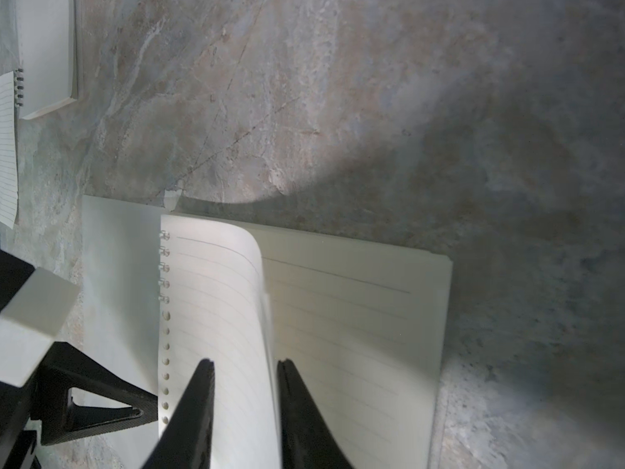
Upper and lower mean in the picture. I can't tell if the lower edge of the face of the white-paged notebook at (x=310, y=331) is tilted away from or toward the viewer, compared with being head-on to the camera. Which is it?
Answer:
away
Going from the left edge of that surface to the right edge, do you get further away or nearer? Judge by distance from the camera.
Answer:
nearer
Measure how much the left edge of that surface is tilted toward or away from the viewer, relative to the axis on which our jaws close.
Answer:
away by 34 degrees
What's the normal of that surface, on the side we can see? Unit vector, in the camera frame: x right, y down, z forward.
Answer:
[-0.34, 0.11, -0.94]
